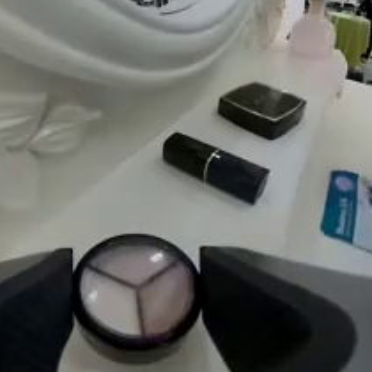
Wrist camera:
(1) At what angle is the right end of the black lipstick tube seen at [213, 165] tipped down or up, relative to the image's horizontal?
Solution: Down by 26°.
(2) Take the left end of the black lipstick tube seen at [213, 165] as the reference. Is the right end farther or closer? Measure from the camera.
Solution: Closer.
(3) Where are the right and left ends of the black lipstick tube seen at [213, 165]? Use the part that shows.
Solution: [263, 189] and [164, 142]
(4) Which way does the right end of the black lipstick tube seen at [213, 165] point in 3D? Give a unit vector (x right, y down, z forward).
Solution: [0.83, 0.46, -0.31]
